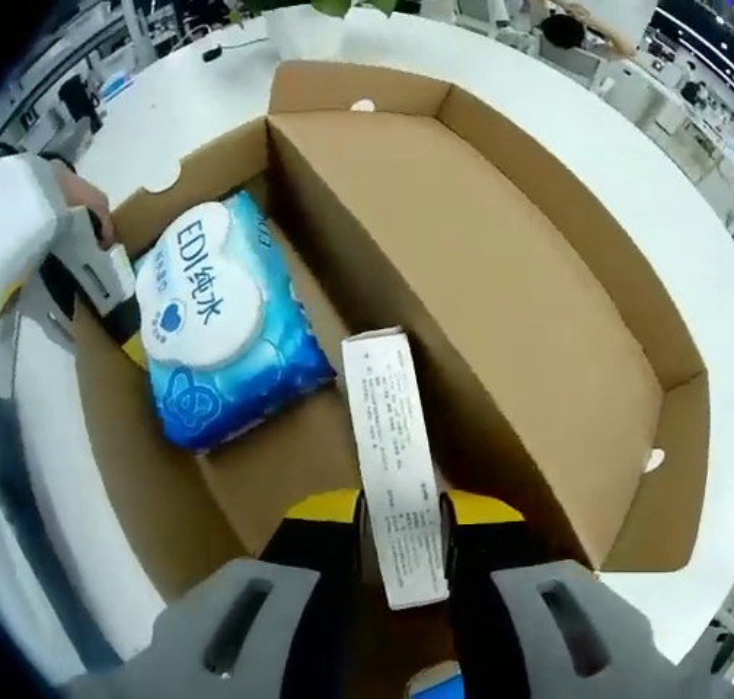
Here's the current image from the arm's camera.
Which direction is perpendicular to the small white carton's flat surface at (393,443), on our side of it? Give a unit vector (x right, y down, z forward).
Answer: x=-0.10, y=-0.29, z=-0.95
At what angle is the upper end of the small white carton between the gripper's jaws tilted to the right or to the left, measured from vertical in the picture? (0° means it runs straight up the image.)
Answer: left by 10°
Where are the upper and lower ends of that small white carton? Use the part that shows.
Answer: (374,330) and (422,606)
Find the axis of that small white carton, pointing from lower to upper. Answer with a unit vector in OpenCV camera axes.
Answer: x=-0.14, y=-0.95, z=0.27
